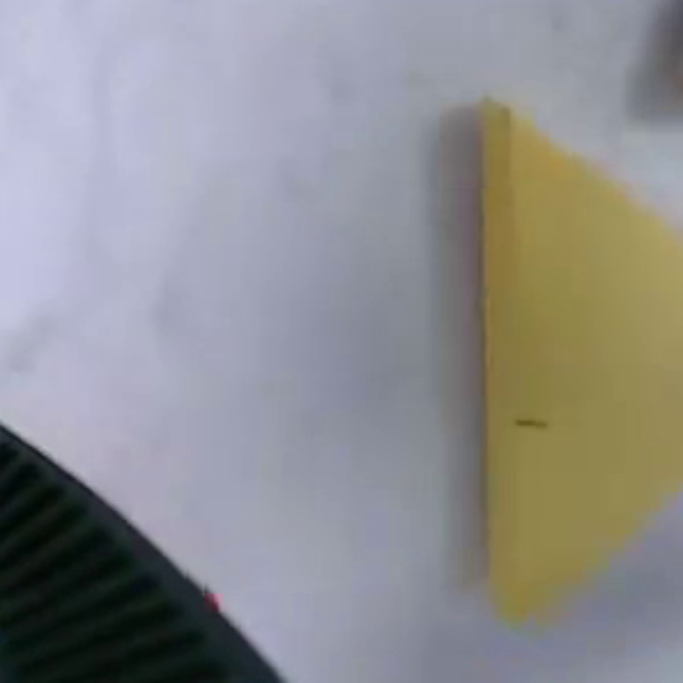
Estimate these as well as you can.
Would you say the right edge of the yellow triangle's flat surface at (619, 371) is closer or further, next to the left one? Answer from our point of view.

Further

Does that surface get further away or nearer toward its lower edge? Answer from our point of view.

Further away

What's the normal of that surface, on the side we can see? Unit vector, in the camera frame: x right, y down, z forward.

(0.34, 0.43, -0.84)

